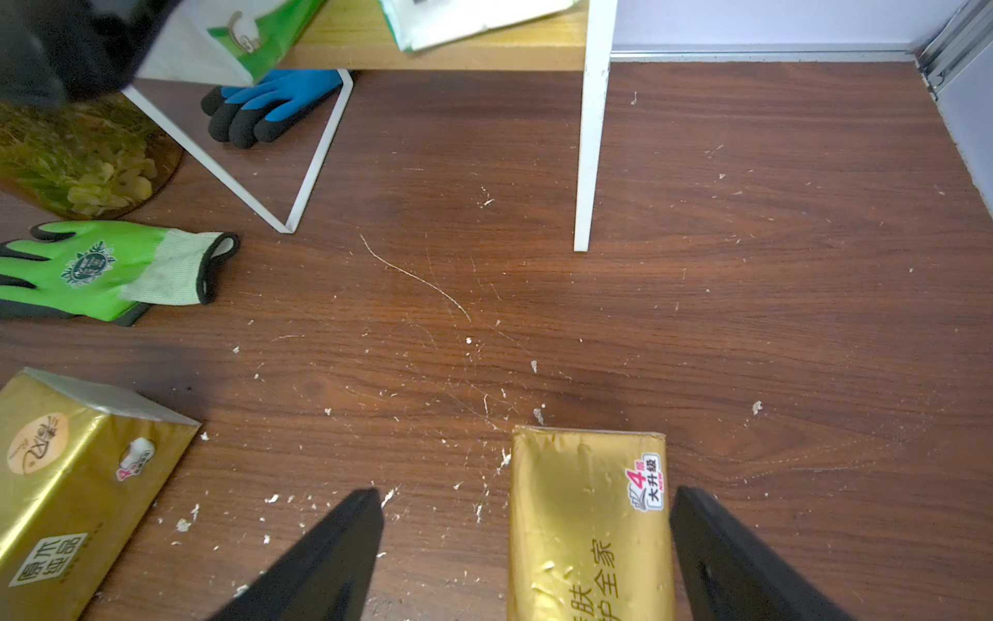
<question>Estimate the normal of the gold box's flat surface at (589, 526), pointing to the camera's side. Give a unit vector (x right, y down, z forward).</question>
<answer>[-0.12, -0.48, -0.87]</answer>
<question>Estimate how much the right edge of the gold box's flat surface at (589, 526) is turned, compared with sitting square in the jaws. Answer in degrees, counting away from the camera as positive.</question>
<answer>-5</answer>
